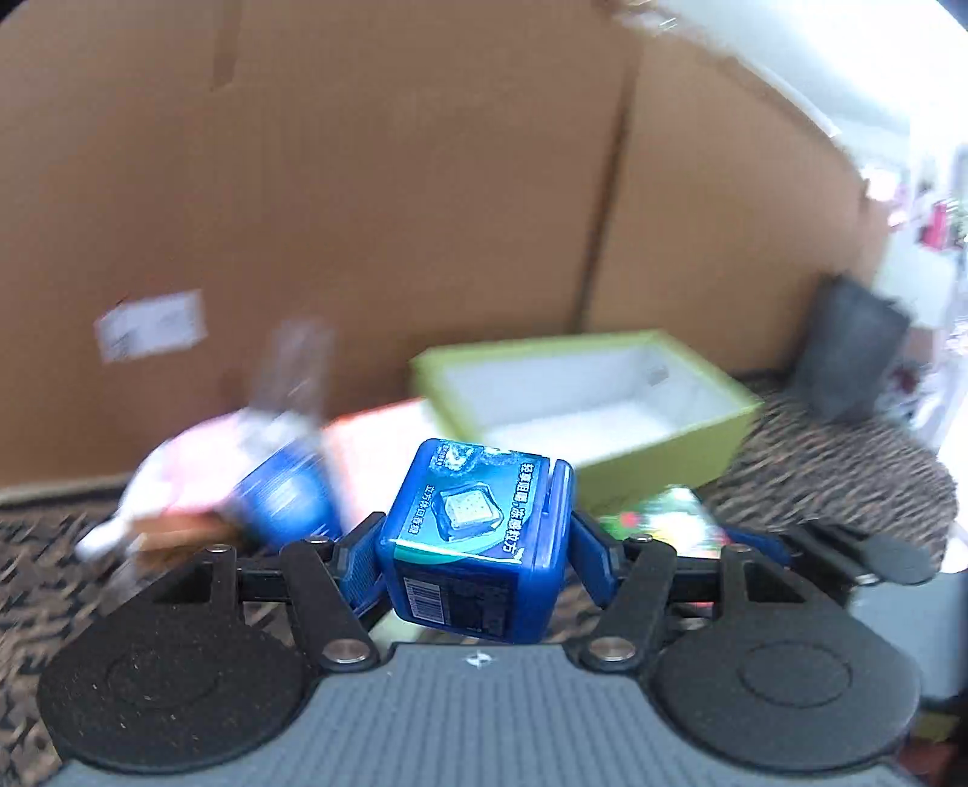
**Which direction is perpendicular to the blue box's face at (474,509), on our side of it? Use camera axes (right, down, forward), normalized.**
x=-0.02, y=-0.72, z=-0.69

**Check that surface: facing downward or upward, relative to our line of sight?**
up

